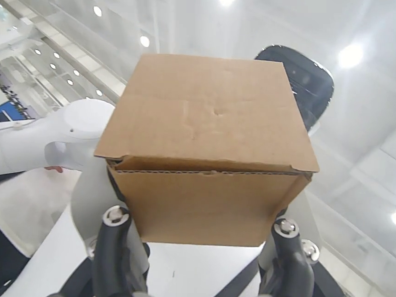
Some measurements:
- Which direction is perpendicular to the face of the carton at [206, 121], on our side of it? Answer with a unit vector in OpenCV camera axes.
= (0.03, -0.67, -0.74)
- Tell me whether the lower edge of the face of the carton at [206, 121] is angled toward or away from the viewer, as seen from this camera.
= toward
